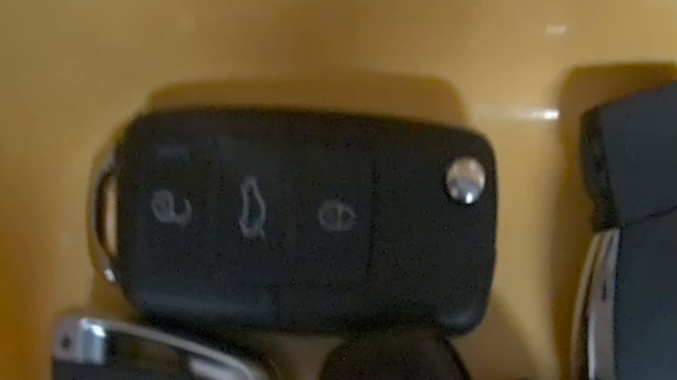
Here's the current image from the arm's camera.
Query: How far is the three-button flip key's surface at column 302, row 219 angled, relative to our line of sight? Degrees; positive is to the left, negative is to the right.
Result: 5
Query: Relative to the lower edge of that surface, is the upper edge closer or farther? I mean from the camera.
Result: Farther
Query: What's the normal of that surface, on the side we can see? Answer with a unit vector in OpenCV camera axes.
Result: (-0.04, -0.18, -0.98)
